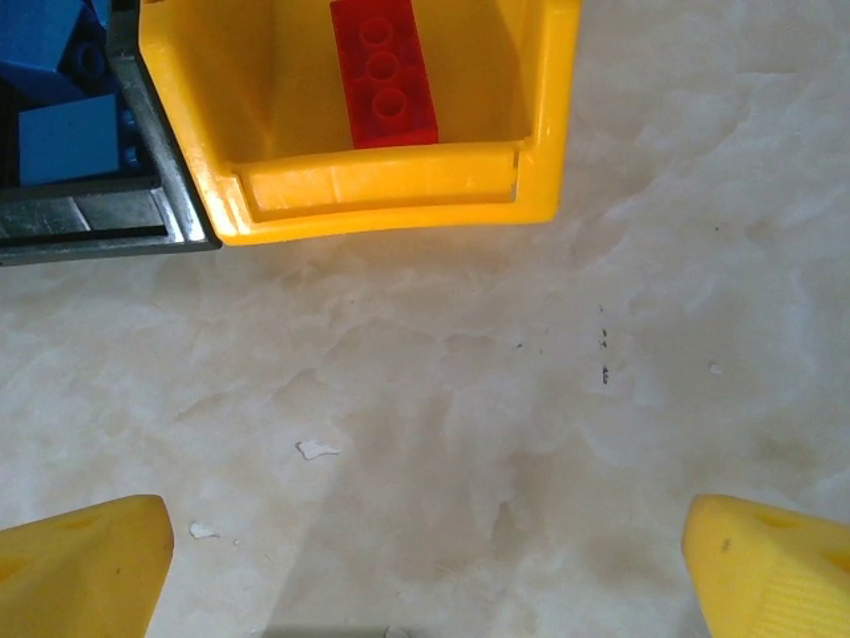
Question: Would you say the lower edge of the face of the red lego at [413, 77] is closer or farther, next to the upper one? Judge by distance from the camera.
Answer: Closer.

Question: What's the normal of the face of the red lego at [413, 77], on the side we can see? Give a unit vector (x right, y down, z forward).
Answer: x=-0.06, y=-0.18, z=-0.98

